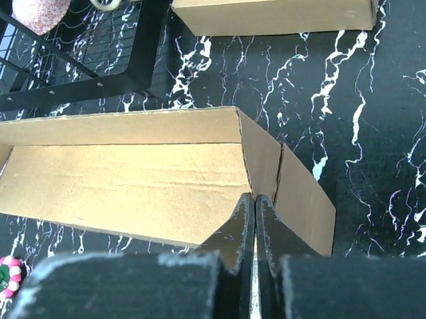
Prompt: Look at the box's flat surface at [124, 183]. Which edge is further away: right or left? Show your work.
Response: Normal (right, down, forward): [-0.51, -0.32, -0.80]
Result: left

